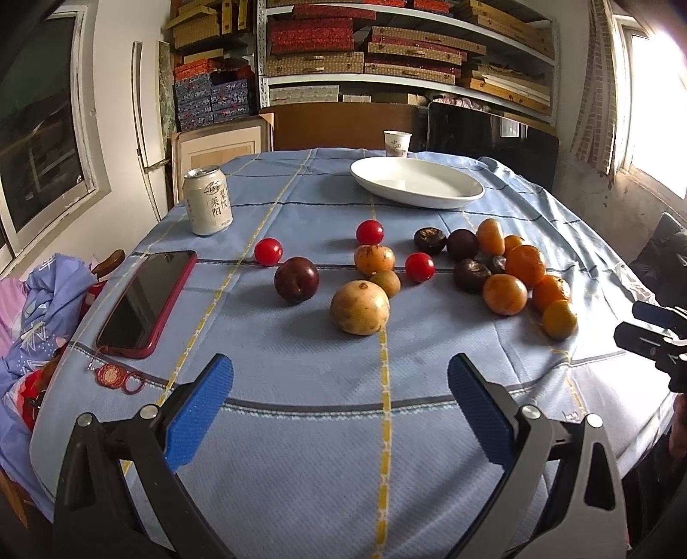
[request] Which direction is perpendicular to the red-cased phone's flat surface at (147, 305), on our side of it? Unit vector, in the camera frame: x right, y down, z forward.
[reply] [0.03, -0.78, -0.63]
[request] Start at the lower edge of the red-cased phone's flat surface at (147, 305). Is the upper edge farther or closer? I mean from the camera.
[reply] farther
